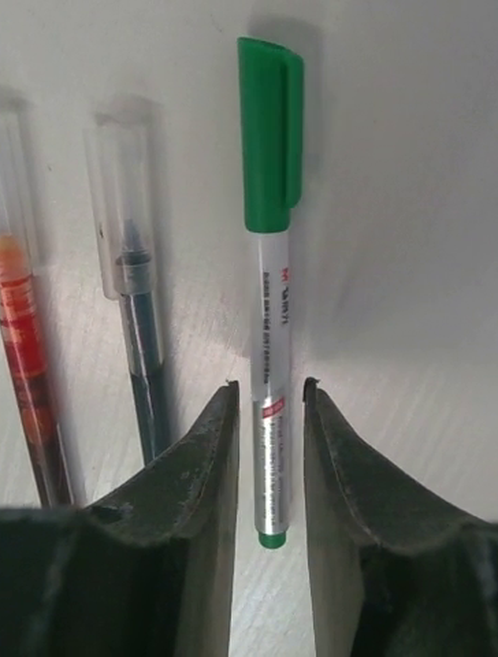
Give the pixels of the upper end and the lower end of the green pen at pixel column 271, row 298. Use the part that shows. column 274, row 37 and column 269, row 548
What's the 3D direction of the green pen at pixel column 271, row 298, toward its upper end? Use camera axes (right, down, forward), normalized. x=-0.01, y=-0.91, z=-0.42
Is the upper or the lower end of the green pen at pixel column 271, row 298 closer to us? Upper.
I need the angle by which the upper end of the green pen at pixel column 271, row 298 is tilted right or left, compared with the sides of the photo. Right by 1 deg.
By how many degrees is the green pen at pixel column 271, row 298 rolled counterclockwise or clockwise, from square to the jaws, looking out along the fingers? Clockwise by 1 deg.
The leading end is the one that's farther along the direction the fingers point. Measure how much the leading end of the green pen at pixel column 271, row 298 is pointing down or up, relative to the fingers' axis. Up by 64 deg.
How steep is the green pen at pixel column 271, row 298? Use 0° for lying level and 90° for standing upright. 1 deg.
